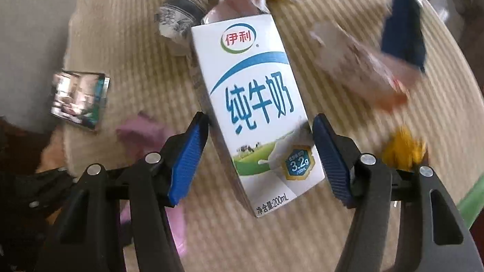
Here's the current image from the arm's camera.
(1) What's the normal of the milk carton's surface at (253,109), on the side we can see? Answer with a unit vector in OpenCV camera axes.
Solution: [0.24, 0.09, -0.97]
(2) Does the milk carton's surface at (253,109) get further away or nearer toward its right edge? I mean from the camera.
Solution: Further away.
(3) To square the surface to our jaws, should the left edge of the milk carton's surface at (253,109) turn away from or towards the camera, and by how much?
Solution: Turn it away from the camera by 19°.
